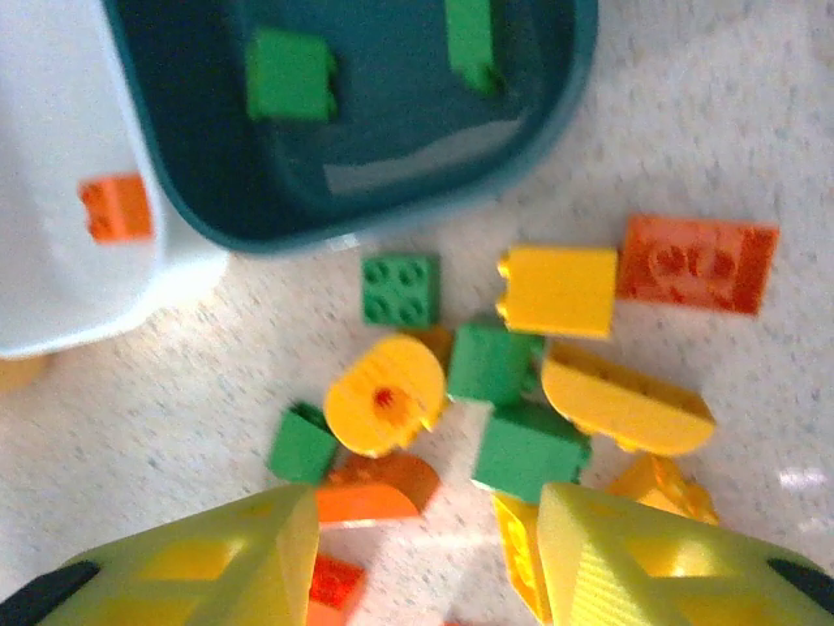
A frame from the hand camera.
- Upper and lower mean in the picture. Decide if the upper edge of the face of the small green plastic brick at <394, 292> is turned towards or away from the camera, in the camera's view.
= towards
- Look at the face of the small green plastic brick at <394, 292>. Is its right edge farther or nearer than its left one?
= nearer
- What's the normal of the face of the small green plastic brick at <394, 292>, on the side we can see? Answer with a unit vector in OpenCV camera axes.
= [-0.28, 0.20, -0.94]
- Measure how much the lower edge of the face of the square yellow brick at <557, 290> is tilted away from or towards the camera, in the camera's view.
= away by 10°
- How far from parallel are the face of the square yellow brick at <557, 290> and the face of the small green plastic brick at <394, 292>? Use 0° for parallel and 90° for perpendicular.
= 3°
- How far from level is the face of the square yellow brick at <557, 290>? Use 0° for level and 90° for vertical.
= 1°
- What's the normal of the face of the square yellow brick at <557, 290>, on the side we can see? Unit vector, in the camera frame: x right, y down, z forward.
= [-0.33, 0.21, -0.92]
